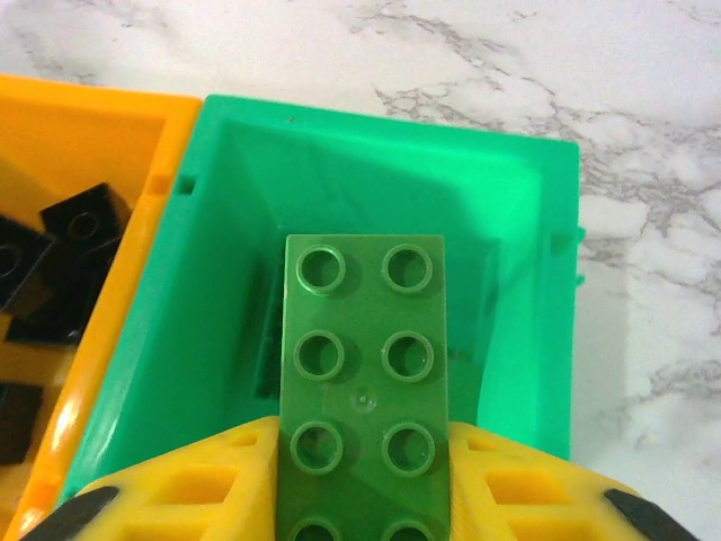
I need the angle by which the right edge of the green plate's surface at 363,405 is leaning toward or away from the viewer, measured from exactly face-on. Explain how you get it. Normal (right, down, forward): x=-0.03, y=-0.18, z=-0.98
Result: toward by 1 degree
